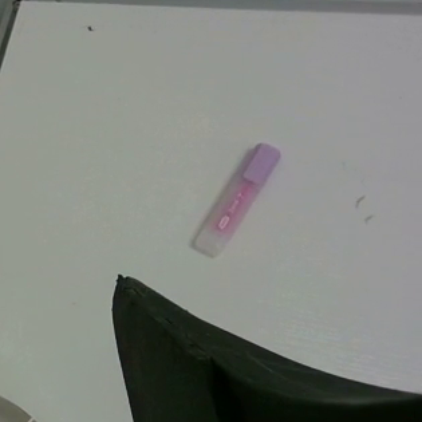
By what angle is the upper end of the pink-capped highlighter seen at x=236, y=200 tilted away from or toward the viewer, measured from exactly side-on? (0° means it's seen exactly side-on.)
Away by 25 degrees.

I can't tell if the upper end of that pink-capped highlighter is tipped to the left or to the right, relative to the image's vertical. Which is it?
Right.

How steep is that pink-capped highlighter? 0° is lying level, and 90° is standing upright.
5 degrees.

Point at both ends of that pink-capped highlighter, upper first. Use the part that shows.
x=271, y=146 and x=202, y=252

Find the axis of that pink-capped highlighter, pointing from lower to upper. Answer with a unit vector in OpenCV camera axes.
(0.48, -0.79, 0.39)

